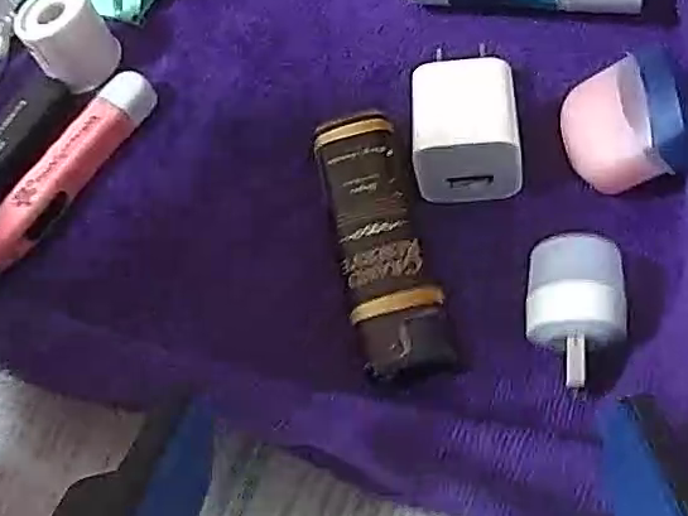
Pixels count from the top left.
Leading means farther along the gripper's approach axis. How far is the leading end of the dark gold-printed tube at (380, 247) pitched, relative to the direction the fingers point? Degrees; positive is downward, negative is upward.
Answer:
-41
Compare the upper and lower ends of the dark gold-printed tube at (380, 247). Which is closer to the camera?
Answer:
Lower.
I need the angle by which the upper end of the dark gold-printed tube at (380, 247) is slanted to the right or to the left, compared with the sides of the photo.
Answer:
Left by 13°.
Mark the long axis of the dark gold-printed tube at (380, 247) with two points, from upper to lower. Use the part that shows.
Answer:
(349, 115) and (412, 379)
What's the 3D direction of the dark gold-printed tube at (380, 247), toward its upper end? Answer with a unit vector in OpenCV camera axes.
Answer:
x=-0.18, y=-0.84, z=0.51
